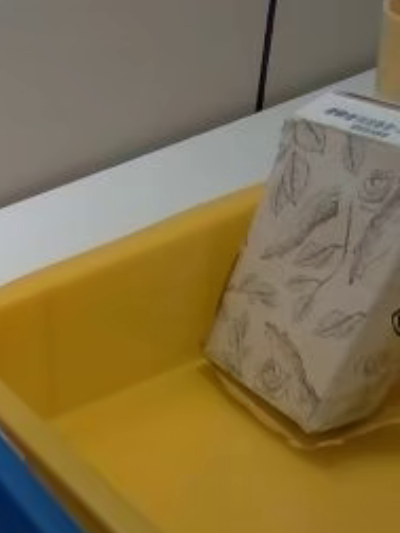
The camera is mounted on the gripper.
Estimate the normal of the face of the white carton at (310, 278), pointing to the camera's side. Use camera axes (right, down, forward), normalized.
(-0.76, 0.13, -0.64)

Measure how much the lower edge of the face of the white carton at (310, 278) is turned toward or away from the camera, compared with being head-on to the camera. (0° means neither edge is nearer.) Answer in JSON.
{"direction": "away", "degrees": 10}

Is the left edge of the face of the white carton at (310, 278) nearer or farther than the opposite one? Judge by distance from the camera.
farther

